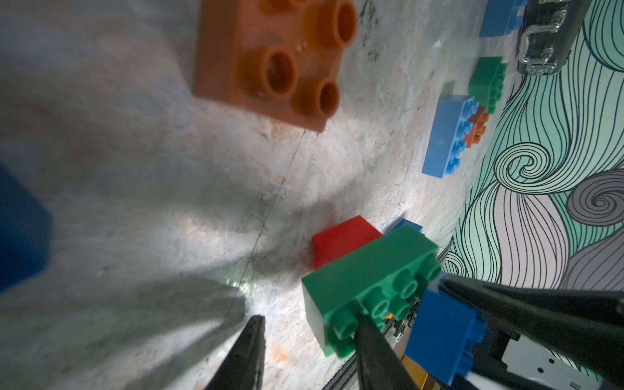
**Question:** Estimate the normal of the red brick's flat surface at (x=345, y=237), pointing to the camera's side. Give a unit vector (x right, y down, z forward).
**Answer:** [0.19, -0.80, -0.57]

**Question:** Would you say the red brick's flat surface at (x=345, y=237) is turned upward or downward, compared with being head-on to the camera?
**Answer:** Up

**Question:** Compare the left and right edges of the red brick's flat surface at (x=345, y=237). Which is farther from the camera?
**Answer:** Right

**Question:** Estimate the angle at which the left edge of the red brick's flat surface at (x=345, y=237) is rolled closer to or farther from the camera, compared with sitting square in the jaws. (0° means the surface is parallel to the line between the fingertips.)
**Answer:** Closer by 11 deg

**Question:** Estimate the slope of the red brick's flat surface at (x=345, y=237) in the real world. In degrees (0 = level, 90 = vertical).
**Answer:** 77 deg

